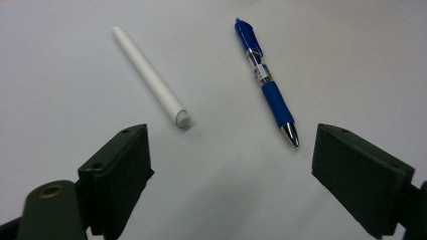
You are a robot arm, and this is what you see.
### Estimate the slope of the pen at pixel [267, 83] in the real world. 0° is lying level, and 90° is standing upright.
0°

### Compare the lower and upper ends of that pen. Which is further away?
Upper

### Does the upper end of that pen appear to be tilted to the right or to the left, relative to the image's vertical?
Left

